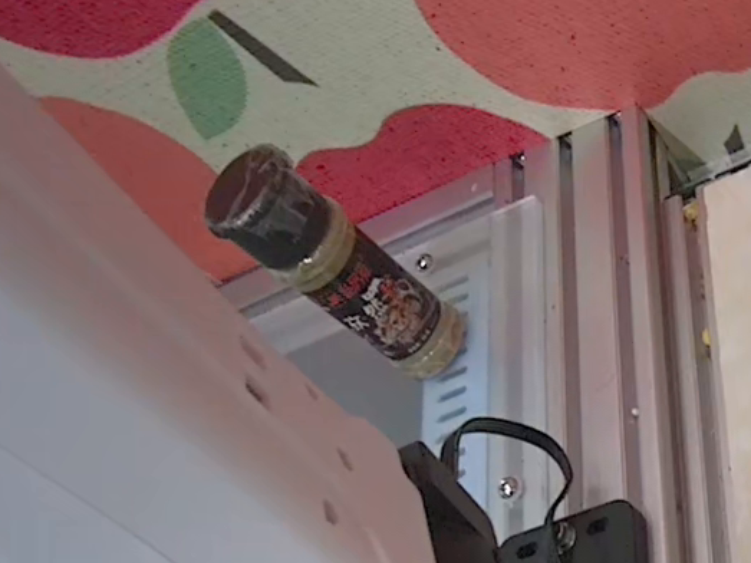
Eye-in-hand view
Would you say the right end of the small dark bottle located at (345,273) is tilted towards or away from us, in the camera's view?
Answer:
away
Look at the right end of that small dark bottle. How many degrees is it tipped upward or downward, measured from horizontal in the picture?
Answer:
down by 39 deg
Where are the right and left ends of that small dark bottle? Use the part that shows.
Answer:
(453,361) and (220,172)
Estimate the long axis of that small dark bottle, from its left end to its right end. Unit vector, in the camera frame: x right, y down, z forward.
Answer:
[0.68, 0.55, 0.48]
